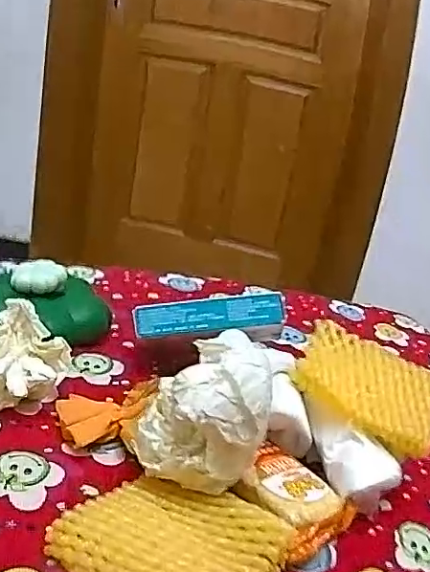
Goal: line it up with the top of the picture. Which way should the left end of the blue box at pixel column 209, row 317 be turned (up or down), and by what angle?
turn it 4° up

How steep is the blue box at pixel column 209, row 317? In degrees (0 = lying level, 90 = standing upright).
16°

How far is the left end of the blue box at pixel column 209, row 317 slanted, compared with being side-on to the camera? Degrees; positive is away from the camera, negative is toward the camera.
0

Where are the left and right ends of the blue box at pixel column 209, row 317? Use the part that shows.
column 133, row 323 and column 284, row 312

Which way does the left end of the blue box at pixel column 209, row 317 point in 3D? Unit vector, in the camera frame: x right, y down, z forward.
(-1.00, 0.09, -0.02)

